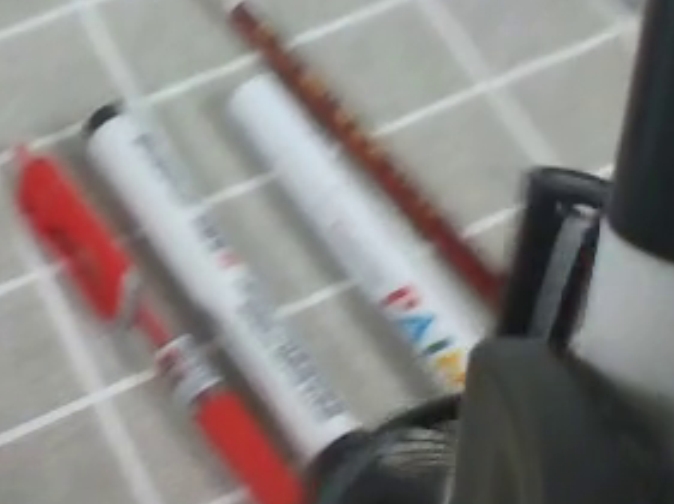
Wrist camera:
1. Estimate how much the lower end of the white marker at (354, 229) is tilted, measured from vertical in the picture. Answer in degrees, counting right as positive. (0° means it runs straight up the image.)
38
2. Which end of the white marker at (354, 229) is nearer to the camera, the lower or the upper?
lower
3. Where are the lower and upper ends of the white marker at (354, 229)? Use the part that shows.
(471, 380) and (242, 84)
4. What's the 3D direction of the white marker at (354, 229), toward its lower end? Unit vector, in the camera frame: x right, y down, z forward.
[0.56, 0.75, -0.35]
